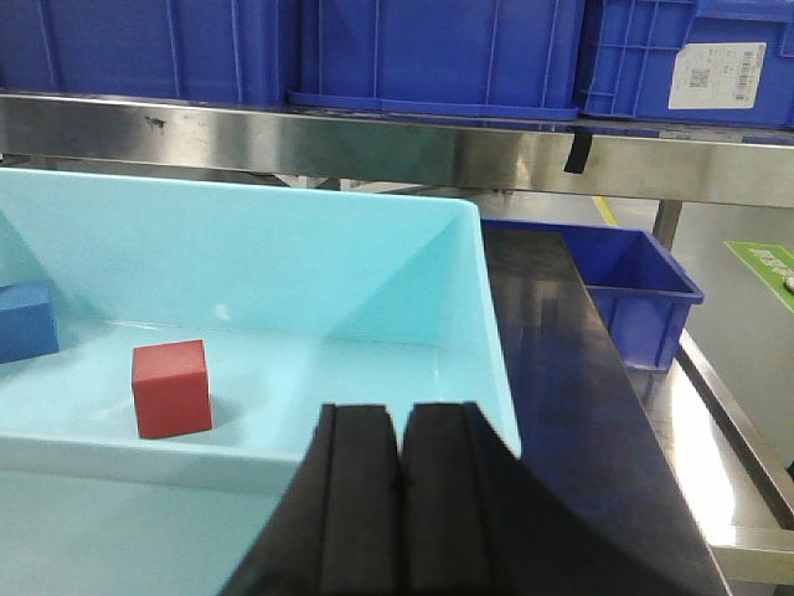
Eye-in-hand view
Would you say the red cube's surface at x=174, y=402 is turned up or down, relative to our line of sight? down
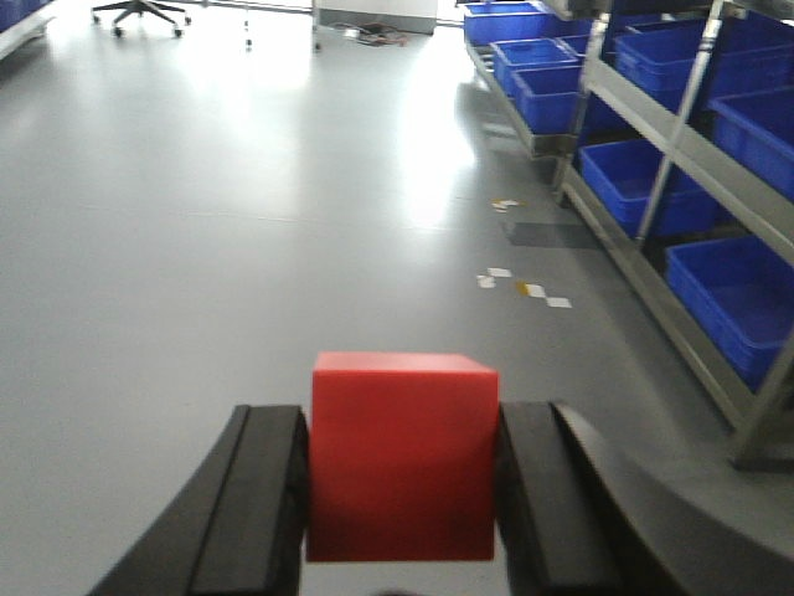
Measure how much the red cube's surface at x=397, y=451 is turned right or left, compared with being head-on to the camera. right by 6°
